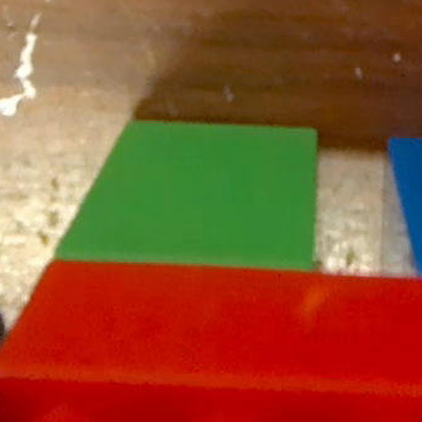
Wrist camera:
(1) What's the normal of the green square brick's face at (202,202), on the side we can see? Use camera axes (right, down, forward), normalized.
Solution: (0.02, -0.87, -0.49)
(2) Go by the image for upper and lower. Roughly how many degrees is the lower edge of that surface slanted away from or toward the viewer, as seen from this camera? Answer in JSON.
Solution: {"direction": "toward", "degrees": 61}
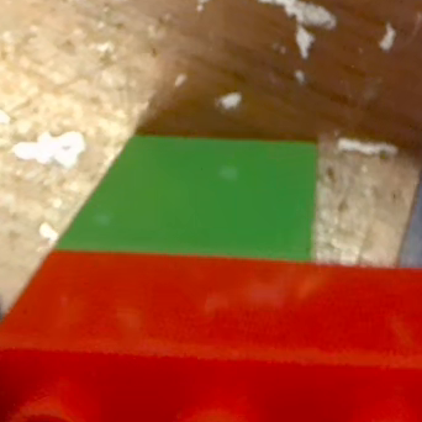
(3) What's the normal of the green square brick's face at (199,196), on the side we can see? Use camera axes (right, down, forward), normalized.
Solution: (0.07, -0.91, -0.41)
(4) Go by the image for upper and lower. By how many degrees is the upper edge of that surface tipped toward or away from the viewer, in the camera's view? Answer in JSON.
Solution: {"direction": "away", "degrees": 67}
